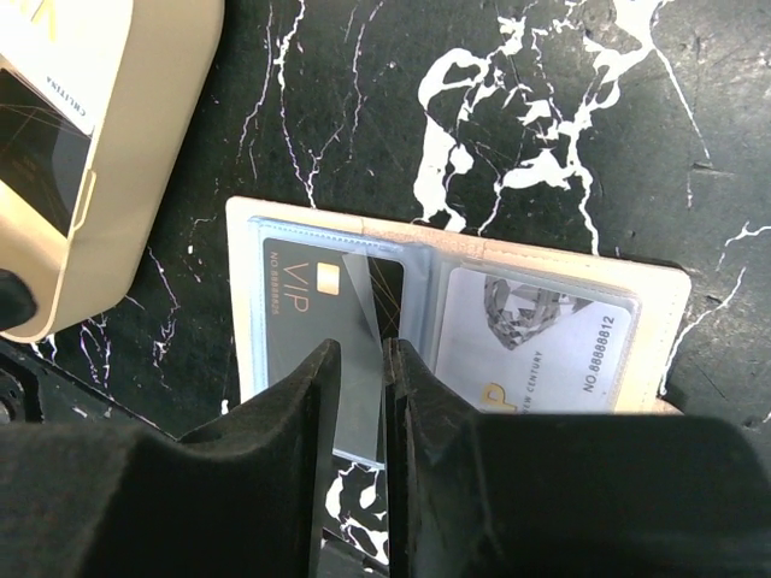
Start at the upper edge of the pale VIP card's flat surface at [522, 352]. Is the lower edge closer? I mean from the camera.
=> no
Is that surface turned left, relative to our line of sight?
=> yes
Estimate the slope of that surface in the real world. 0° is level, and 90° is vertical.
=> 3°
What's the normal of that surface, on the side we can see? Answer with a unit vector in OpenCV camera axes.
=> (-0.40, 0.27, -0.87)
